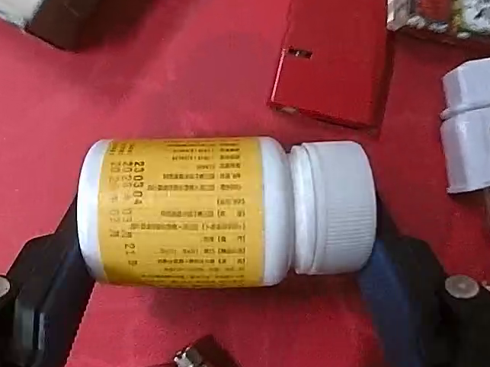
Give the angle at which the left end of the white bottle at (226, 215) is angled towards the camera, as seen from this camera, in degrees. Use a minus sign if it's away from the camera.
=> 3
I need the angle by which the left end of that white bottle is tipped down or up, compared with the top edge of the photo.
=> down by 1 degree
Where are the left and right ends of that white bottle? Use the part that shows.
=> (77, 213) and (376, 207)
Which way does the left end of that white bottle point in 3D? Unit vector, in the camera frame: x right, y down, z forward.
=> x=-1.00, y=0.02, z=-0.09
